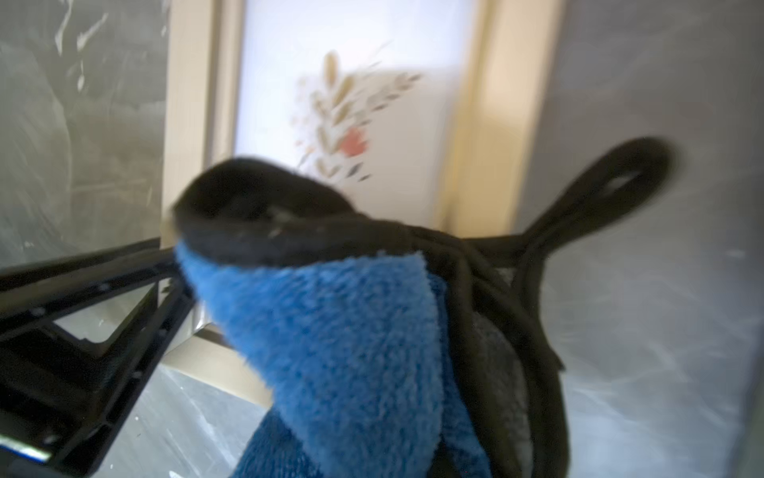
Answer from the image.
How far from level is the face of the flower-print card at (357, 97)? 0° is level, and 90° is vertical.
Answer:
2°
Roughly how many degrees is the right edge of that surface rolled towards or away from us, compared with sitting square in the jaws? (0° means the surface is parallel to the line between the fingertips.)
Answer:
15° towards
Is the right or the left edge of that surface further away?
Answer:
left
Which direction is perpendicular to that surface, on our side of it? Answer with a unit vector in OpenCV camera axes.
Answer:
[-0.26, 0.15, -0.95]
